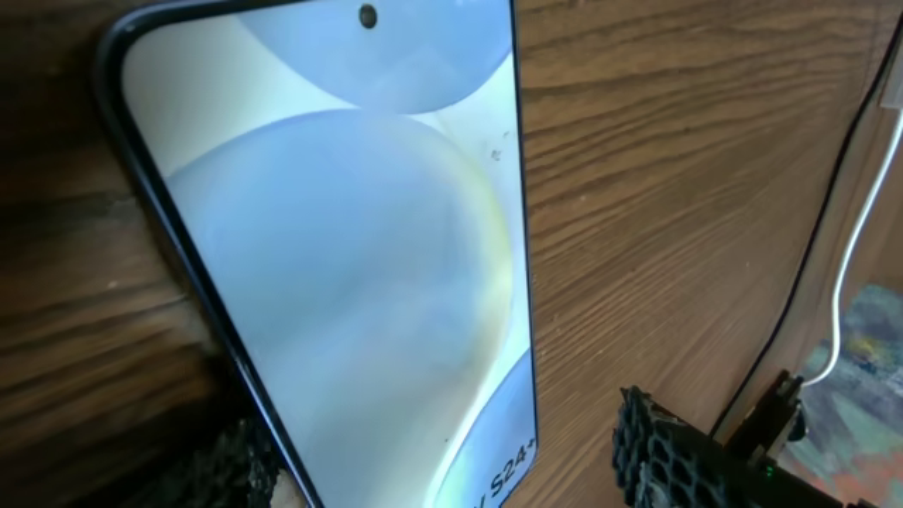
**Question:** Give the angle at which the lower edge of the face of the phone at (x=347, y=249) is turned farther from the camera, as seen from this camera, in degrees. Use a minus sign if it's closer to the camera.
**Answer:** 21

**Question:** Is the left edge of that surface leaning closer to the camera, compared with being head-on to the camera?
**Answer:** yep

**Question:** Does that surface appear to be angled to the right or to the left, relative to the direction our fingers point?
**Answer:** right

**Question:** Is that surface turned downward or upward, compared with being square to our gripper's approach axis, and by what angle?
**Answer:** up by 2 degrees

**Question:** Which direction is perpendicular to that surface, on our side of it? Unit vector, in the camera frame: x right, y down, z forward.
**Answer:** x=0.61, y=0.32, z=-0.72

